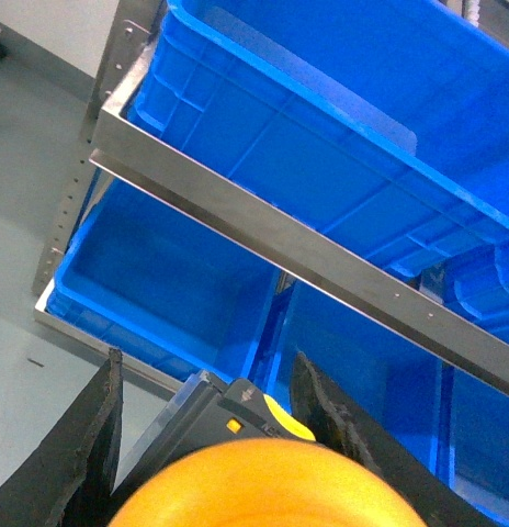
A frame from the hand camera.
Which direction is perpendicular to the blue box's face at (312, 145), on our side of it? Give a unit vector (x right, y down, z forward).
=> [-0.26, 0.80, -0.55]
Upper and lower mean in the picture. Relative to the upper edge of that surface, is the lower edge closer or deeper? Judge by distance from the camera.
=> deeper
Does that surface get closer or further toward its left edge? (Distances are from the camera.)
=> further
